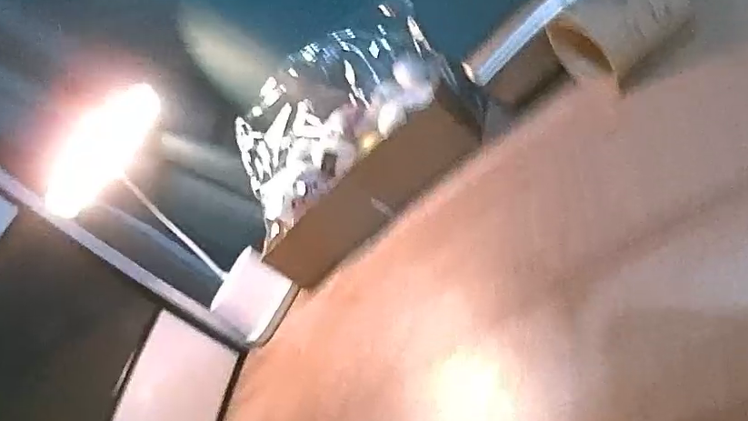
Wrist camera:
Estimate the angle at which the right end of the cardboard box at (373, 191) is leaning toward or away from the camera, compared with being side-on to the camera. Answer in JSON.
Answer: {"direction": "toward", "degrees": 30}
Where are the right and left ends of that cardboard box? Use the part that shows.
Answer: (472, 112) and (281, 278)
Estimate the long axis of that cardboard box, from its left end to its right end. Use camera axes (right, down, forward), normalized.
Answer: [0.67, -0.57, -0.49]
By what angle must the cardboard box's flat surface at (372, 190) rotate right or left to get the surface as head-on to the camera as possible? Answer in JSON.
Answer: {"turn": "right", "degrees": 8}
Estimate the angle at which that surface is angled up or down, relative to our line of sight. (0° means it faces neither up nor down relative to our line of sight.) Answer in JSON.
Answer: {"direction": "down", "degrees": 33}
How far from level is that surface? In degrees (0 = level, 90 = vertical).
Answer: 88°.
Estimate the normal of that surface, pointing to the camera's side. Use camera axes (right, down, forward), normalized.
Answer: [-0.12, 0.56, -0.82]
